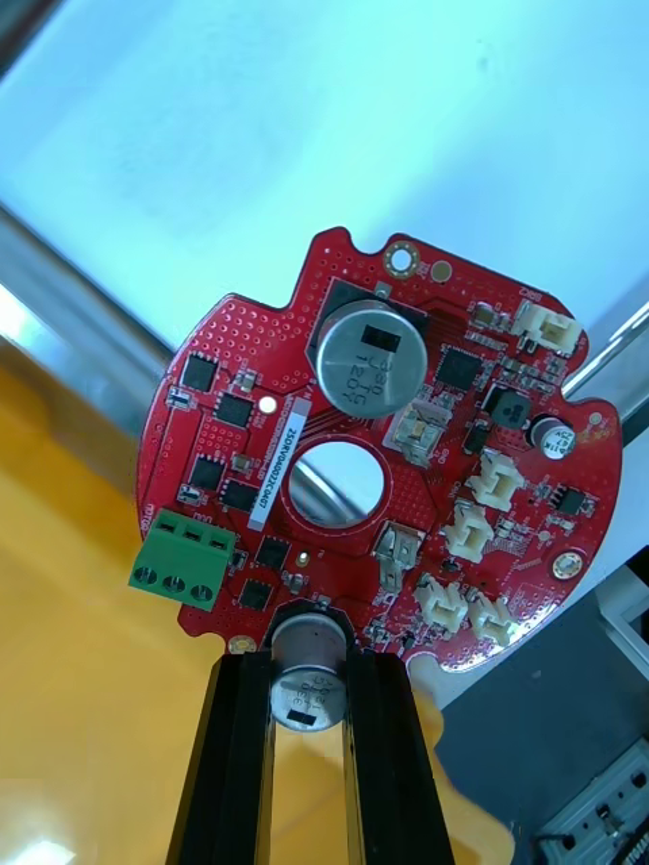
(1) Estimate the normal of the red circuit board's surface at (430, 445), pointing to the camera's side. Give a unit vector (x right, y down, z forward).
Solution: [0.04, 0.33, -0.94]
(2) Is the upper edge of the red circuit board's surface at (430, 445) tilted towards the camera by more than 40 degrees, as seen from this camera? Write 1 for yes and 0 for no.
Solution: 0
